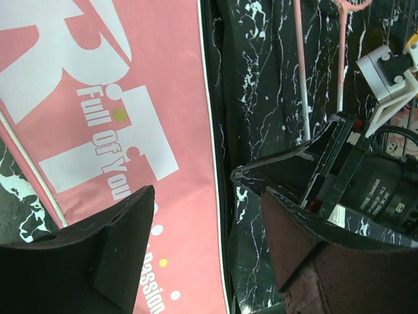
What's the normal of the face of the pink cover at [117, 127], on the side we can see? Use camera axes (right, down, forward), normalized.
x=0.52, y=0.09, z=-0.85
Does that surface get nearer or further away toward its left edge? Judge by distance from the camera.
Nearer.
